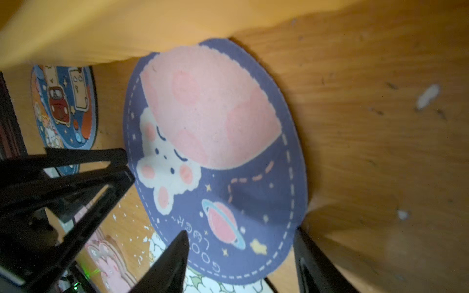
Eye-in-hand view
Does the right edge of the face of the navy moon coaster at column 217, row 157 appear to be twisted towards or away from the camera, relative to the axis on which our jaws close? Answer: Towards the camera
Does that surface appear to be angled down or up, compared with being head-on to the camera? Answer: Down
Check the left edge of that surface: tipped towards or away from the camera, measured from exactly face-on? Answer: Away from the camera
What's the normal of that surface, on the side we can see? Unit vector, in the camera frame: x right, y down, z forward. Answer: [-0.50, 0.23, -0.84]
